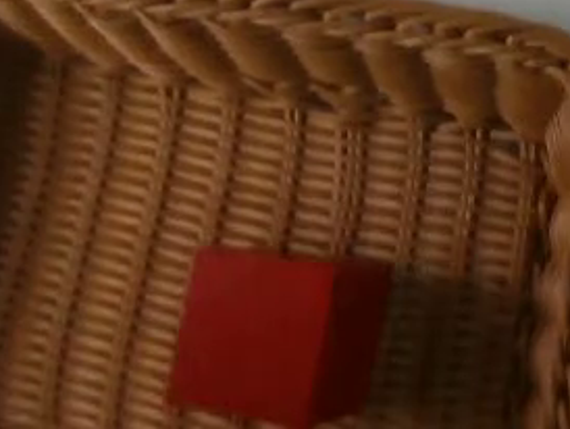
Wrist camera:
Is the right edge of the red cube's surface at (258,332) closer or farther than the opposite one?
Closer.
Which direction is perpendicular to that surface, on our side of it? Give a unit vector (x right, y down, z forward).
(-0.41, -0.03, -0.91)
